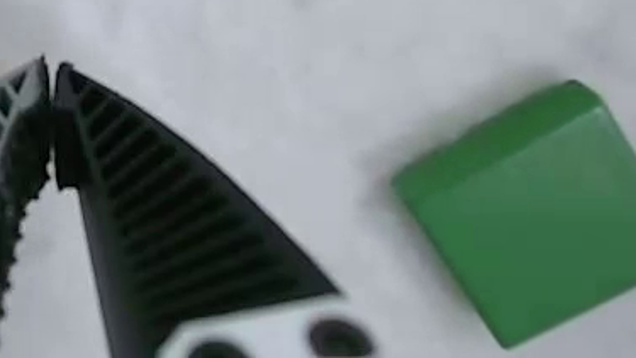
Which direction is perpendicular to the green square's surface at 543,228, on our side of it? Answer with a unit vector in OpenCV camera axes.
[0.13, 0.41, -0.90]
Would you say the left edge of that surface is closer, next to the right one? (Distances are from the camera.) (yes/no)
Yes.
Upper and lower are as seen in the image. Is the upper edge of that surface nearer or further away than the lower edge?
Nearer.
